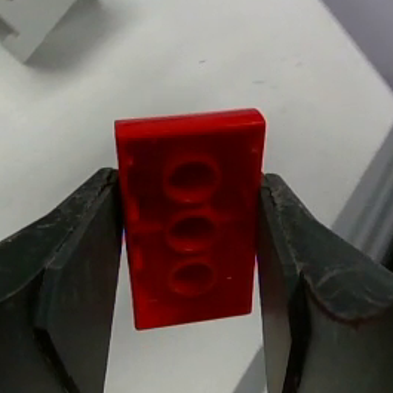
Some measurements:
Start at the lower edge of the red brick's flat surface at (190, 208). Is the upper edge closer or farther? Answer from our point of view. closer
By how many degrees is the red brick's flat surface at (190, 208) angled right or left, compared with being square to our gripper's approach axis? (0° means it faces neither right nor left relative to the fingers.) right by 10 deg
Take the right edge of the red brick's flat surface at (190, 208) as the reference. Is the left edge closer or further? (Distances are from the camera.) closer
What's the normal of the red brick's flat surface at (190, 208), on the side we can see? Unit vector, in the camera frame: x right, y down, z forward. (0.14, 0.61, -0.78)
